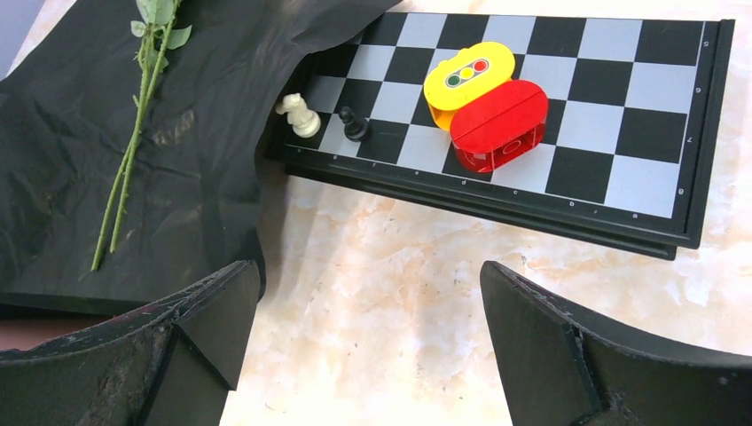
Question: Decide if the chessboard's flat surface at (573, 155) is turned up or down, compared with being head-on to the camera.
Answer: Up.

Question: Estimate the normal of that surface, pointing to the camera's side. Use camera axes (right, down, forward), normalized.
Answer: x=-0.31, y=-0.30, z=-0.90

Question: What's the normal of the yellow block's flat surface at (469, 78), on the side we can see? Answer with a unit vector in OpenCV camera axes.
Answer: x=-0.30, y=-0.31, z=-0.90

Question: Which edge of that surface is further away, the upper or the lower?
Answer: Upper.

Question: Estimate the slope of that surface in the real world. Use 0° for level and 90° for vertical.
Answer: 2°.

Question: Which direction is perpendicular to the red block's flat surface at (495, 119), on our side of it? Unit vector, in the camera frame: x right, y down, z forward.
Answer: x=-0.28, y=-0.24, z=-0.93

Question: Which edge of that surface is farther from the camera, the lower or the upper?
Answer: Upper.

